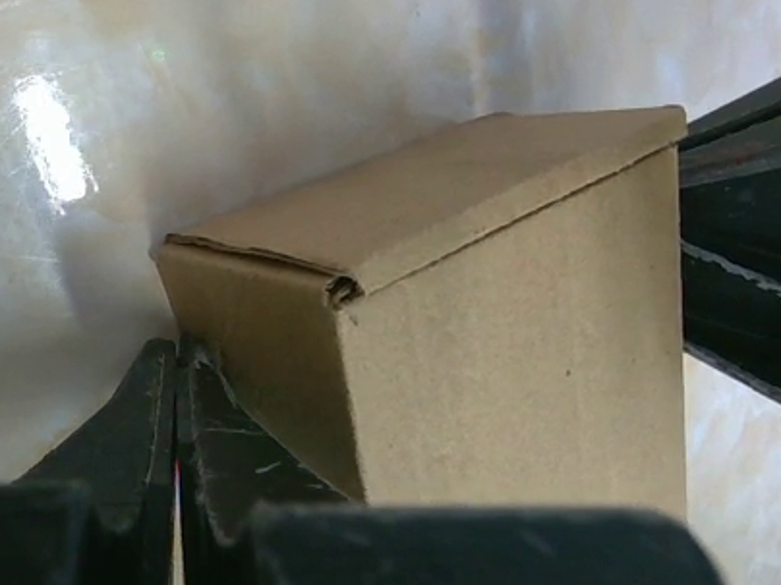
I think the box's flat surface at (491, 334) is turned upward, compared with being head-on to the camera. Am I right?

Nope.

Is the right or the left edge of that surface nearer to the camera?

Left.

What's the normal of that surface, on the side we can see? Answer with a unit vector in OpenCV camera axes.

x=0.72, y=0.16, z=-0.67

